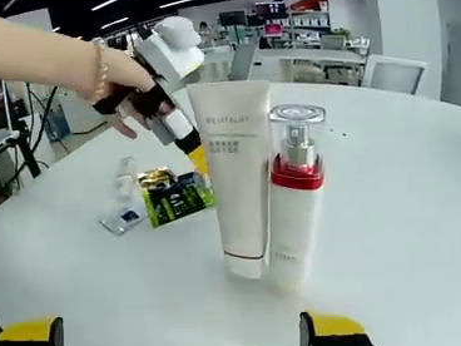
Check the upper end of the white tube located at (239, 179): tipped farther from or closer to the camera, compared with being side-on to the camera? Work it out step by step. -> Ends: upper (228, 80); lower (244, 278)
Axis, lower to upper (right, down, forward): x=-0.09, y=-0.90, z=-0.43
Result: Closer to the camera
